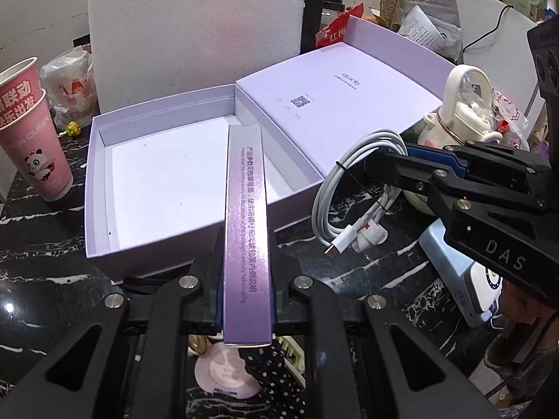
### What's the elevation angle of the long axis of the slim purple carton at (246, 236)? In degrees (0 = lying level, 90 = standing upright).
10 degrees

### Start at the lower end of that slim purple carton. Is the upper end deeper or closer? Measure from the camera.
Deeper

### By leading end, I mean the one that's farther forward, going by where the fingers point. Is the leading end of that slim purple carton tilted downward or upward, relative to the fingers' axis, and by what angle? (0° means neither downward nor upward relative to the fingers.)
Upward by 41 degrees

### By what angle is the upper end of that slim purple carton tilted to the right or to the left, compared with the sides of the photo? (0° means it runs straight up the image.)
To the left by 1 degree

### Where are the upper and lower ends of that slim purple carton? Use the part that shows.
(245, 125) and (247, 346)

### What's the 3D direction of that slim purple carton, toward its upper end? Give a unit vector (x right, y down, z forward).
(-0.08, -0.91, 0.41)

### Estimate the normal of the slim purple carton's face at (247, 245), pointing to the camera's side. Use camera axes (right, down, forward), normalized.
(0.13, -0.42, -0.90)

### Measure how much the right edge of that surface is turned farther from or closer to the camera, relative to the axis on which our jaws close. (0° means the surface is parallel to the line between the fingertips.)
Closer to the camera by 1 degree

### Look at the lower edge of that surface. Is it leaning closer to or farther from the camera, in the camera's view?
Closer to the camera

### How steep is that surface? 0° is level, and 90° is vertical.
10 degrees

